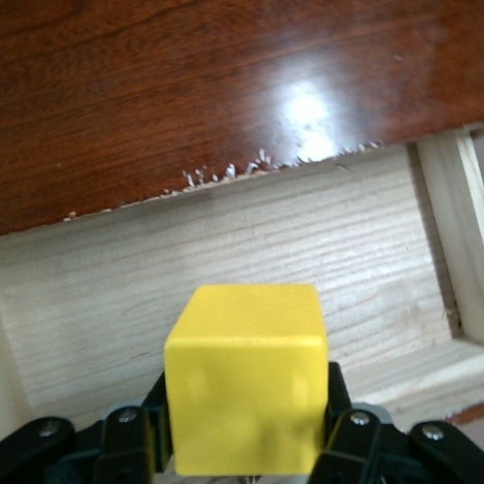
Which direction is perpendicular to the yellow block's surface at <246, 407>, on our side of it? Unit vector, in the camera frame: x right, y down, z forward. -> x=-0.09, y=0.17, z=-0.98
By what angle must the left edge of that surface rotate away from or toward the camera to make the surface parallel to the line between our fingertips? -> 0°.
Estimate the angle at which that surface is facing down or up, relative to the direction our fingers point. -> 2° down.
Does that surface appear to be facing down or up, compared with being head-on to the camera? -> Down.
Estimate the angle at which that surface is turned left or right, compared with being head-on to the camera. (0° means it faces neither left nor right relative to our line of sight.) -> 5° left.
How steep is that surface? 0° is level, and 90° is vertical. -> 12°.
